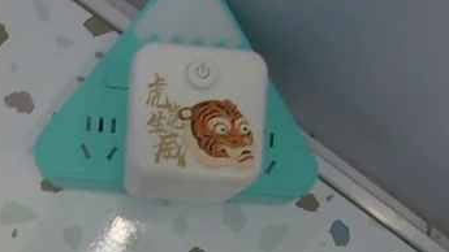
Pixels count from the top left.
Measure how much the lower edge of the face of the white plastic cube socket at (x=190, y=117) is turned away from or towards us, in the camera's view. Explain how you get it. Normal (right, down, forward): x=0.22, y=-0.26, z=-0.94
Result: towards us by 17 degrees
